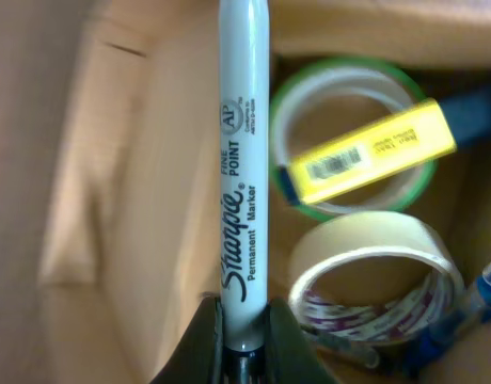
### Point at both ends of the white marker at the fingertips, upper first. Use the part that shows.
(245, 0) and (243, 354)

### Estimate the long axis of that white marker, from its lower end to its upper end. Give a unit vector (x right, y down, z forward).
x=0.01, y=-0.99, z=-0.13

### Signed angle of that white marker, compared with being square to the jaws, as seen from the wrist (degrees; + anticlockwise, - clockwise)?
0

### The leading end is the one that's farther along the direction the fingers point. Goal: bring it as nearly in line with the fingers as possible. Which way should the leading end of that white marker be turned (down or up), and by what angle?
turn it 72° down

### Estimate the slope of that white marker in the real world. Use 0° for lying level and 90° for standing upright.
4°

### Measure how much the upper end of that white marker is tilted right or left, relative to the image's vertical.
0°

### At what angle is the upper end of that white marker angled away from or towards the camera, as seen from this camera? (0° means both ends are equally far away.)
7° towards

